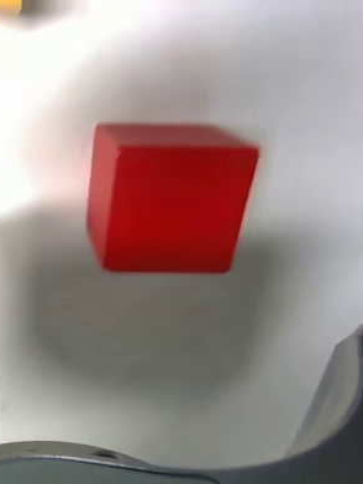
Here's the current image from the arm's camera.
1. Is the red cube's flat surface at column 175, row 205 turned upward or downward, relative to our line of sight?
Downward.
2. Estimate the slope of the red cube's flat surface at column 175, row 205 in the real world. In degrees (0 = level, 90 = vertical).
1 degree.
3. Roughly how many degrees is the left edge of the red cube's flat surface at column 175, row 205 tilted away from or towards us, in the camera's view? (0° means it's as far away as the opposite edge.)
18 degrees towards us.
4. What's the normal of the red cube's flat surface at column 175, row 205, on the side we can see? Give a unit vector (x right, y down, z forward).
(0.30, 0.39, -0.87)
